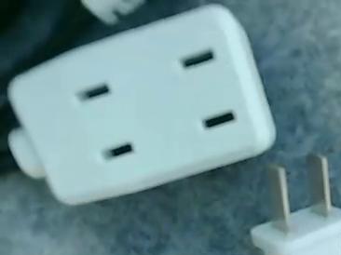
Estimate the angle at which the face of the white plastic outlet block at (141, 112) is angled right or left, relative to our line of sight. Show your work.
Normal (right, down, forward): [-0.26, 0.03, -0.97]
Result: Left by 18 degrees

